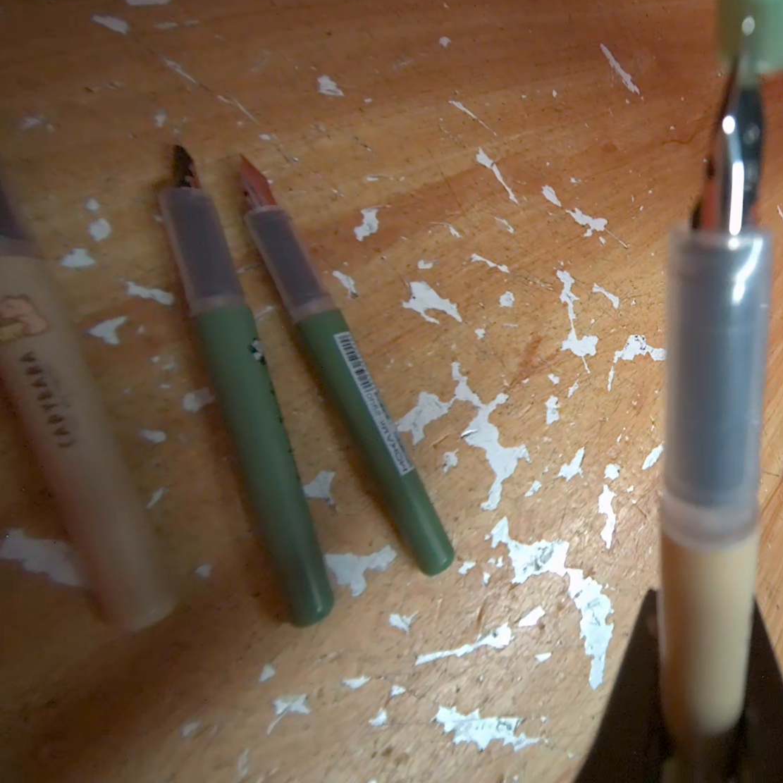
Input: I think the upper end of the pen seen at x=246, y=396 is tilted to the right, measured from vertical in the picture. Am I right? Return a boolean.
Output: False
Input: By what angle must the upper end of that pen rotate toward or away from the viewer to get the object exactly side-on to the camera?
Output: Turn it toward the viewer by 8°.
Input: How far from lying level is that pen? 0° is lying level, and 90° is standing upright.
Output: 1°.
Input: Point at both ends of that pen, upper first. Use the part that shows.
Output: x=167, y=146 and x=317, y=622
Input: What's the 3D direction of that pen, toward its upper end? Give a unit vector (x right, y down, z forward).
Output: x=-0.29, y=-0.96, z=0.07
